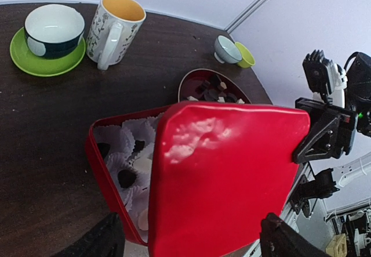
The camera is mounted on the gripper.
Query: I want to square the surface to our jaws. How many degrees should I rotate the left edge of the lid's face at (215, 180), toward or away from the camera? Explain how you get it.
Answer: Normal (right, down, forward): [0.43, 0.29, -0.86]
Line between the fingertips: [1.00, 0.00, -0.03]
Result: turn it away from the camera by 27°
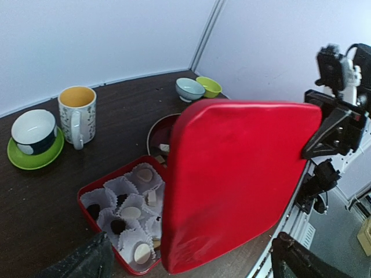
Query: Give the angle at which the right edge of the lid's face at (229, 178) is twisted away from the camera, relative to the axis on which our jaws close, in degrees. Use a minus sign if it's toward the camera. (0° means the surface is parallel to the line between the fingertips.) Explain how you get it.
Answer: Normal (right, down, forward): [0.46, 0.39, -0.80]
Line between the fingertips: [1.00, 0.00, -0.03]
Result: 29
